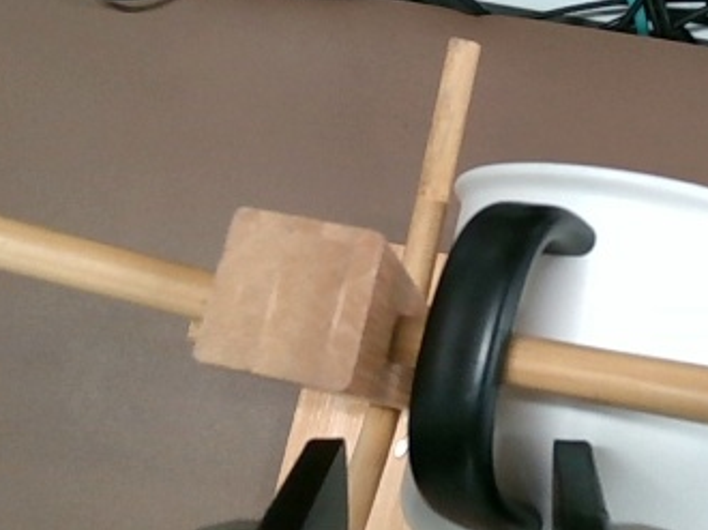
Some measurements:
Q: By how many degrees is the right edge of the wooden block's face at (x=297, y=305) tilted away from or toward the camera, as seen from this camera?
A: Toward by 14 degrees.
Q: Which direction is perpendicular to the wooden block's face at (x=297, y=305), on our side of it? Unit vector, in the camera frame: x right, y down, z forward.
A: x=-0.17, y=-0.14, z=-0.98
